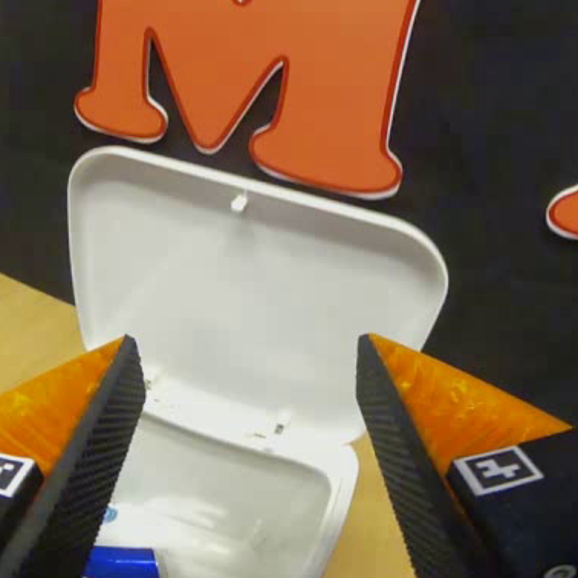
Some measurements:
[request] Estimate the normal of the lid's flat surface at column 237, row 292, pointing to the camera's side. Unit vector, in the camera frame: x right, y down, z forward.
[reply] x=-0.30, y=0.53, z=-0.79
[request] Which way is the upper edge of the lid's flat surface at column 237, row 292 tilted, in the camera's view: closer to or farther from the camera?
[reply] Closer
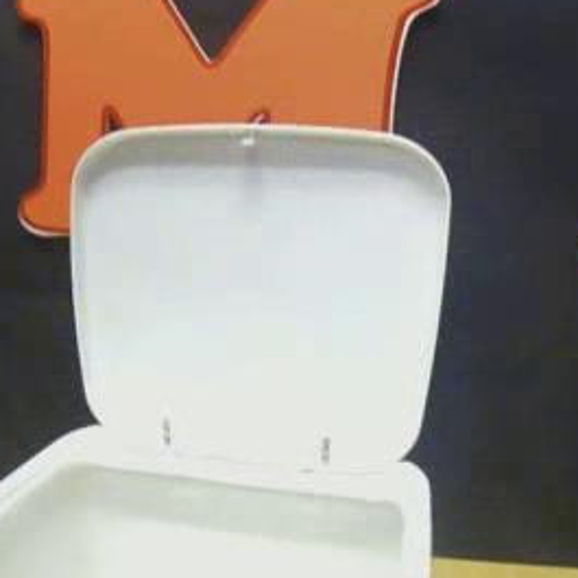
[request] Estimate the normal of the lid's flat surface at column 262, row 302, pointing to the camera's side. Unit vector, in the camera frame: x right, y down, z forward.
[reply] x=-0.24, y=0.13, z=-0.96
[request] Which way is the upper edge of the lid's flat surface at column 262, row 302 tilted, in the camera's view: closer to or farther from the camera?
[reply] Closer
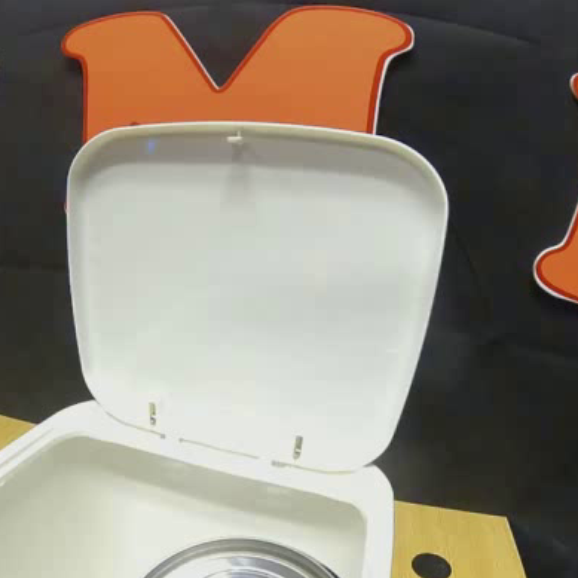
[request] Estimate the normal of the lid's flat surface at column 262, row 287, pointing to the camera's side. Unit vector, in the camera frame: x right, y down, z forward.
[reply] x=-0.26, y=0.14, z=-0.96
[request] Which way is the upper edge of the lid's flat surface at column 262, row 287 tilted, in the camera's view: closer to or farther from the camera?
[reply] Closer
